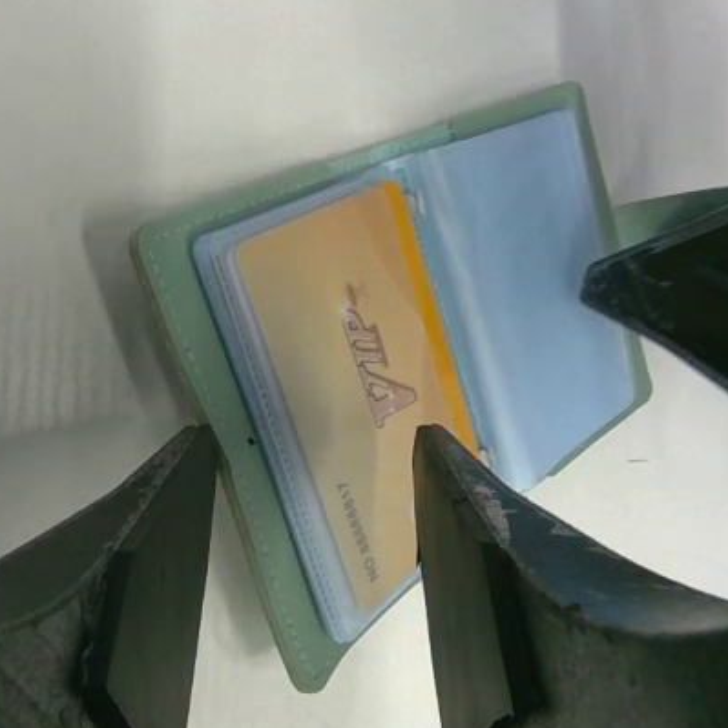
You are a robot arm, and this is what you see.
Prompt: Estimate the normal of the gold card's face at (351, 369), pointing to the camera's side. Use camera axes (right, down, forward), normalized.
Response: x=0.67, y=-0.02, z=-0.74

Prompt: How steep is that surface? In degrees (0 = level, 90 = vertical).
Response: 3 degrees.

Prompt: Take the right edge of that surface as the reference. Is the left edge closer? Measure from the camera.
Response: Yes.

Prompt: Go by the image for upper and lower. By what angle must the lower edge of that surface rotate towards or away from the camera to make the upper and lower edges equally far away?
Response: Turn it 1 degree away from the camera.

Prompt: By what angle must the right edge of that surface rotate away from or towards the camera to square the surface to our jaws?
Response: Turn it 39 degrees towards the camera.

